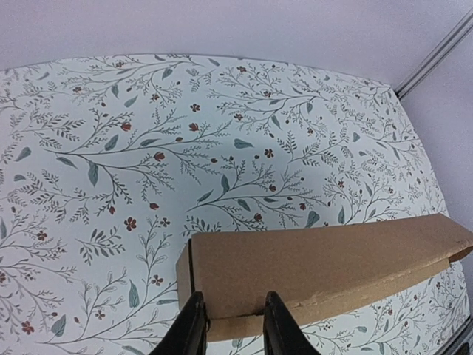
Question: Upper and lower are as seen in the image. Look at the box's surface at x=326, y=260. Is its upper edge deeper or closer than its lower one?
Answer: Deeper.

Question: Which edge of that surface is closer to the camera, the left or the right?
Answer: Left.

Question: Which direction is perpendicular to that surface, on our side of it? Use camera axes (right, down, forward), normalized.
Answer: [0.14, -0.88, -0.46]

